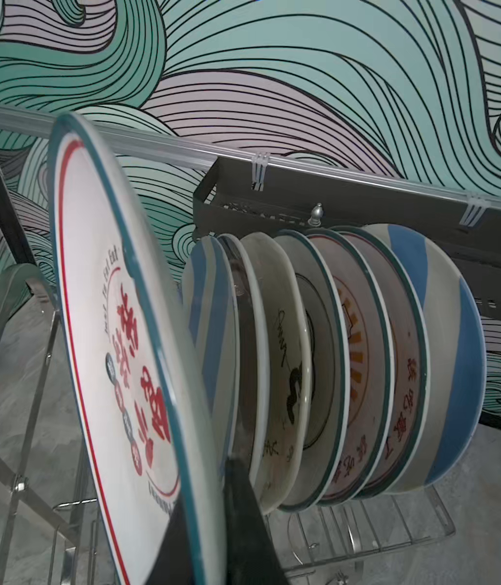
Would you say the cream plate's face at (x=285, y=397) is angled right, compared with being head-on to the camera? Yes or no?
no
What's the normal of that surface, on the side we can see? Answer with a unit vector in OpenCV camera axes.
x=-0.71, y=-0.09, z=-0.70
